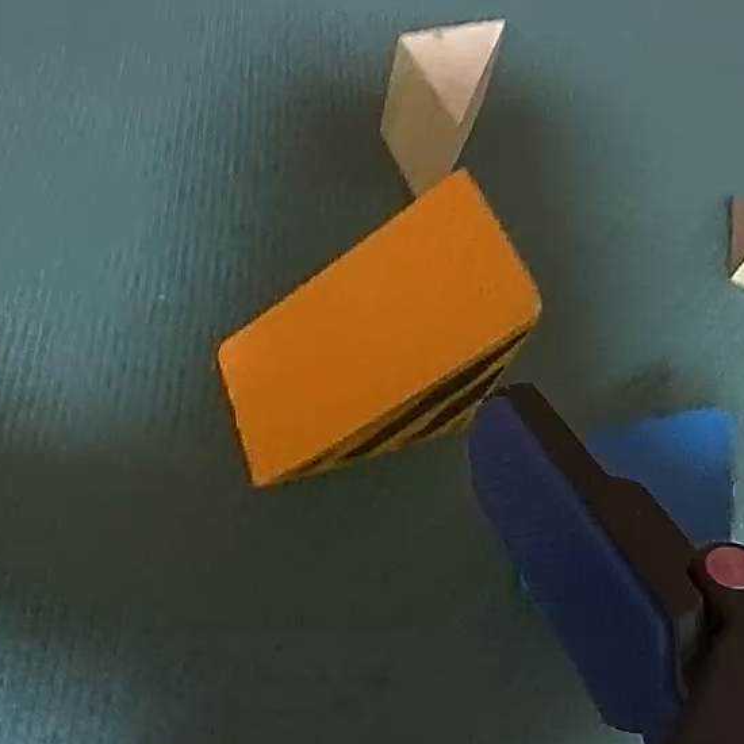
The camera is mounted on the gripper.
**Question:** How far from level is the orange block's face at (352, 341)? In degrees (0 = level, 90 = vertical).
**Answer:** 39 degrees

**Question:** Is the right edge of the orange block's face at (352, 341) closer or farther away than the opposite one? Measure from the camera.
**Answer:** closer

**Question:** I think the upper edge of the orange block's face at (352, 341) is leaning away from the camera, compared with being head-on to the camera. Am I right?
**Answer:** yes

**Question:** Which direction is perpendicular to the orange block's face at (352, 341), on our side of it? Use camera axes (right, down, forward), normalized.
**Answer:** [-0.42, -0.19, -0.89]

